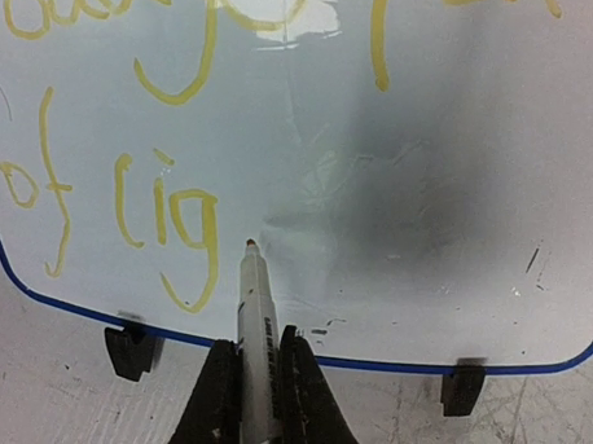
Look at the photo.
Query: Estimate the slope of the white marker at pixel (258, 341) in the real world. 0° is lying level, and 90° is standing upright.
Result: 45 deg.
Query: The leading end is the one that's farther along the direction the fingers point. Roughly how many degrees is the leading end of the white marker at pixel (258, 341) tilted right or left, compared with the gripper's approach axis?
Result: 2 deg left.
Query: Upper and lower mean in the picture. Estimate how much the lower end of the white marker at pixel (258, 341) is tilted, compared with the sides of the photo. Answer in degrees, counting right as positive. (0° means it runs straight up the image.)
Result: 3
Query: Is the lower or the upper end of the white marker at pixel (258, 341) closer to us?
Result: Lower.
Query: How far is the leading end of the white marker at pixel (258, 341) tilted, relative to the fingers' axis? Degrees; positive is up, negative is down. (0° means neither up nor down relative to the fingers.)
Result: -14
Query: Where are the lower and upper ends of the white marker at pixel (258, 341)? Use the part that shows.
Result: (264, 443) and (253, 239)
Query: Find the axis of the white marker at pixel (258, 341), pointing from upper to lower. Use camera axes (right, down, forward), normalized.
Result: (0.11, 0.40, -0.91)
